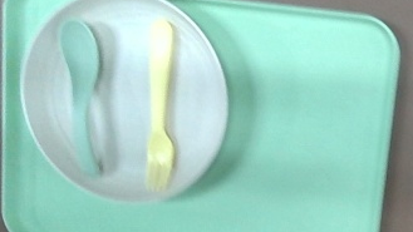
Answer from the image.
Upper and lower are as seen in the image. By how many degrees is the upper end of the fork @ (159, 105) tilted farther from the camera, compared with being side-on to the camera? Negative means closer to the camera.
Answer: -5
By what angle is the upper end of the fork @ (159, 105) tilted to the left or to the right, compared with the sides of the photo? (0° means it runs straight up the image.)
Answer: 1 degree right.
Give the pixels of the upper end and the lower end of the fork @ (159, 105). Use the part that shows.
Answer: (161, 18) and (158, 191)
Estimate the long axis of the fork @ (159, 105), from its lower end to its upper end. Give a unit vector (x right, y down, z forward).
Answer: (0.03, -1.00, -0.10)
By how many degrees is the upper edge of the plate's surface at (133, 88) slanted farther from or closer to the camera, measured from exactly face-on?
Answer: 4 degrees closer.
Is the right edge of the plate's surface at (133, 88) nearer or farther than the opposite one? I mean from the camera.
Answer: Nearer.
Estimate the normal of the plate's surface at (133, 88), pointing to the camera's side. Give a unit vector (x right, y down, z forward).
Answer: (-0.42, 0.10, -0.90)
